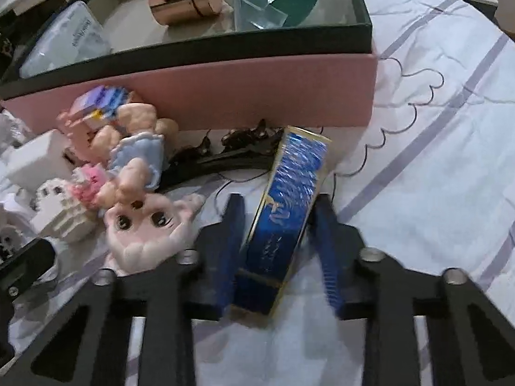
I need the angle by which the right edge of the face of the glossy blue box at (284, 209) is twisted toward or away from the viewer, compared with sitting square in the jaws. 4 deg away from the viewer
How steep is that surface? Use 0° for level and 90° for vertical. 23 deg
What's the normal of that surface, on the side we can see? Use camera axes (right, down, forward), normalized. [0.00, -0.09, -1.00]
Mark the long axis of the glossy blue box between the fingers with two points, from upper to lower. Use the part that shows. (308, 131) and (249, 311)
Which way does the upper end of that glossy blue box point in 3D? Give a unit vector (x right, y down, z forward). [0.32, -0.95, 0.08]
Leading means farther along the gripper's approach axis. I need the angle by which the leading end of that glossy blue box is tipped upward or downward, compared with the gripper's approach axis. 57 deg upward
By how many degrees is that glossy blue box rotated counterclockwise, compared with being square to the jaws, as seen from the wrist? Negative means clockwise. -21
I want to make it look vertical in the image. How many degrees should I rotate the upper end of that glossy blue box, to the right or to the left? turn it 18 deg to the left
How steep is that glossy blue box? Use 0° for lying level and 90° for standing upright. 14 deg
